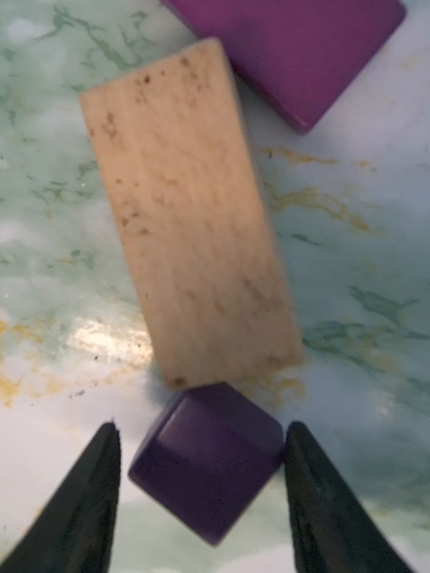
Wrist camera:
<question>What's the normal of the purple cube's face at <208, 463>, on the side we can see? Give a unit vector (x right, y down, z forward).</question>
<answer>x=-0.15, y=0.07, z=-0.99</answer>
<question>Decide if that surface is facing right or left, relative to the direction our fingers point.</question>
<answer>Left.</answer>
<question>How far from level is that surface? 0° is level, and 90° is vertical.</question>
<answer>10°.</answer>
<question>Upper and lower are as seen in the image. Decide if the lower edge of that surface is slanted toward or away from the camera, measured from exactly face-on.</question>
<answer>Away from the camera.</answer>
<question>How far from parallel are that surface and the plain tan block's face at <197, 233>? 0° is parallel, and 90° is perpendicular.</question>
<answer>12°.</answer>
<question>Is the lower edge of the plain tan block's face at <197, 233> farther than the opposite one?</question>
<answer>Yes.</answer>
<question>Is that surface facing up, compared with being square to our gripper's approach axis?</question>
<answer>Yes.</answer>
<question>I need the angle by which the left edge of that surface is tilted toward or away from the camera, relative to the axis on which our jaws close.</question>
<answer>12° away from the camera.</answer>
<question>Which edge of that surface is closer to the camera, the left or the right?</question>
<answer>The right edge.</answer>
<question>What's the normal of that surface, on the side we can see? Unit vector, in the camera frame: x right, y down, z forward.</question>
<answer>x=-0.15, y=0.28, z=-0.95</answer>
